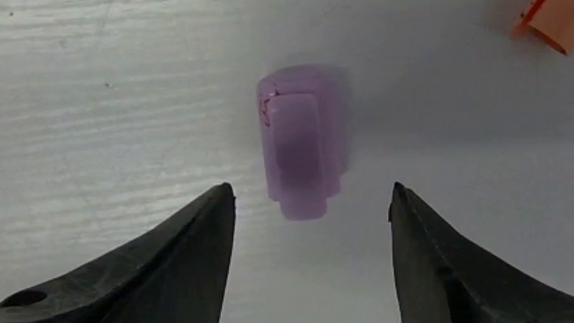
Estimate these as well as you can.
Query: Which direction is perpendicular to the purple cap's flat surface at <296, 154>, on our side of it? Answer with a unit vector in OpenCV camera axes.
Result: (-0.05, 0.35, -0.93)
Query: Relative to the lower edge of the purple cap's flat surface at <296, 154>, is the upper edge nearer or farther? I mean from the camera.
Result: Nearer.
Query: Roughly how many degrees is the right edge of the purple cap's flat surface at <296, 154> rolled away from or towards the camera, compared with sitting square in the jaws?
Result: 2° away.
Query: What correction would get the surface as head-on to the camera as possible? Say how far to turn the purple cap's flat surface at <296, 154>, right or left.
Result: Turn it 2° right.
